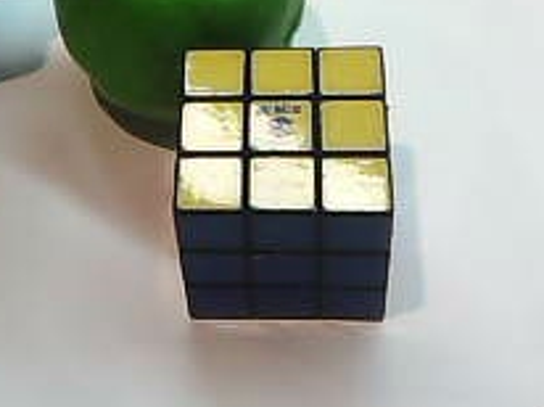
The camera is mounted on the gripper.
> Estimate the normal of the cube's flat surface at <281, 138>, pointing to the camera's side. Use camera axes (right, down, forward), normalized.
(0.00, -0.54, -0.84)
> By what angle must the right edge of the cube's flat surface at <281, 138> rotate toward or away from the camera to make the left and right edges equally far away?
0 degrees
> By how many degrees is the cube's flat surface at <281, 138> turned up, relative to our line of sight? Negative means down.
36
